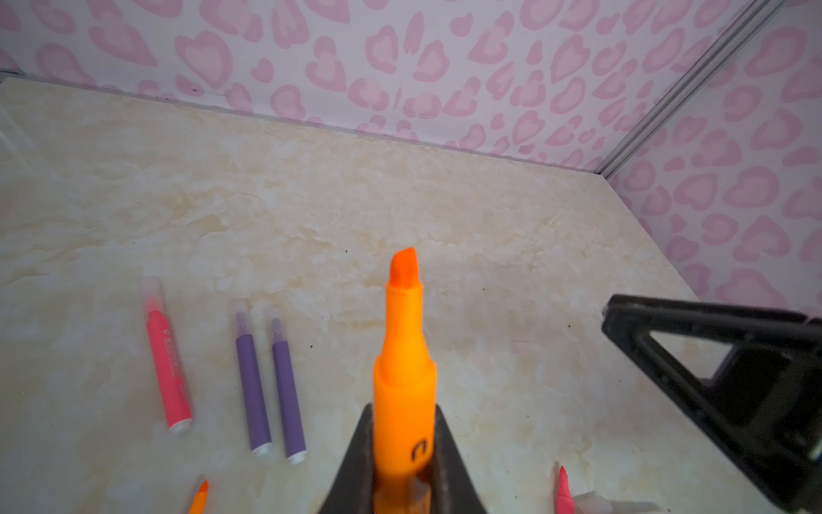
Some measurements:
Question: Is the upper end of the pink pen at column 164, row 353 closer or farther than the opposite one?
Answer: farther

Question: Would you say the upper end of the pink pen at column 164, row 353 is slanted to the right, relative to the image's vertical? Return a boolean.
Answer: false

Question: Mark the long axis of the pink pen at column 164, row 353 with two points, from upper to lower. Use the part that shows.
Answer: column 147, row 276 and column 182, row 432

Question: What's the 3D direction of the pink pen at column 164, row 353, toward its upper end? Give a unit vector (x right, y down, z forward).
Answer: x=-0.57, y=-0.72, z=0.40

